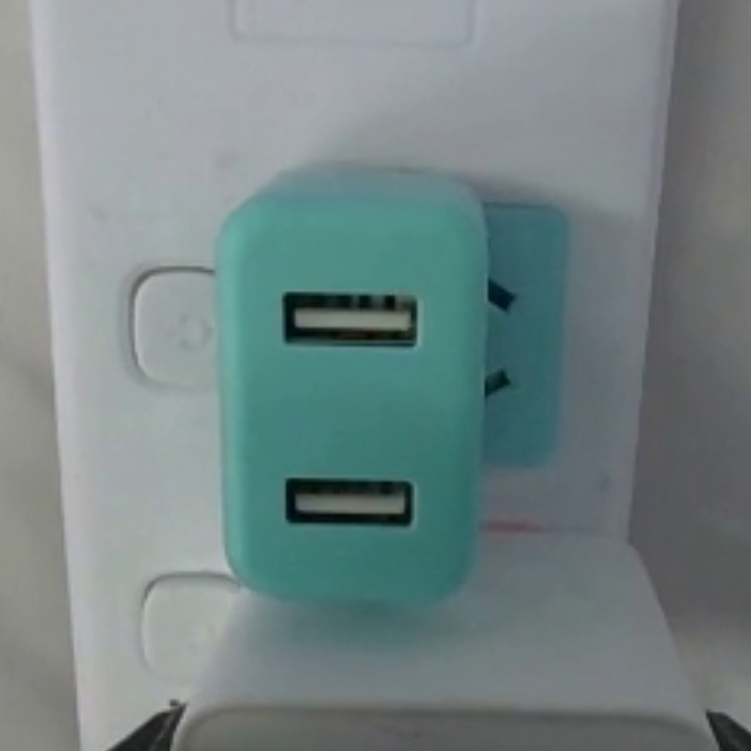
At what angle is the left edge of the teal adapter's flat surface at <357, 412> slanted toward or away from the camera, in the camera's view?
4° away from the camera.

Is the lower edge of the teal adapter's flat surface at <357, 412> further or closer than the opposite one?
Further.

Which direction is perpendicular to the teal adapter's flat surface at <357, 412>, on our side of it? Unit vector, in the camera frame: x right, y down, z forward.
x=-0.05, y=0.14, z=-0.99

